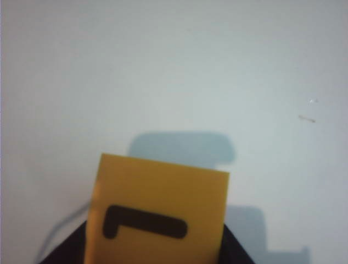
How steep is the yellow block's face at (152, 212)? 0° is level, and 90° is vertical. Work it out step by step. Normal (right, down, forward): x=-0.11, y=-0.29, z=-0.95
Up: x=-0.09, y=-0.31, z=-0.95
Result: 2 degrees
